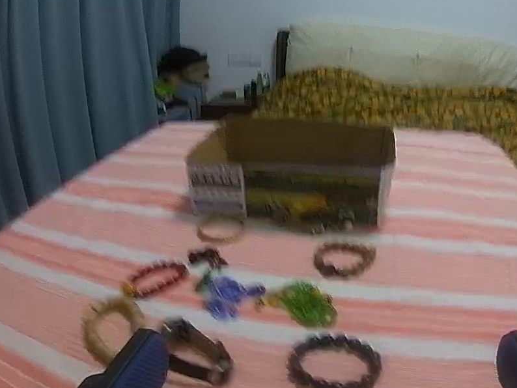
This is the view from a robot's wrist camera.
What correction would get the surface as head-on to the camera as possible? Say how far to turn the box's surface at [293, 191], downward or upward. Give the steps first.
Normal (right, down, forward): (-0.26, 0.41, -0.87)
Result: Turn it up by 24°

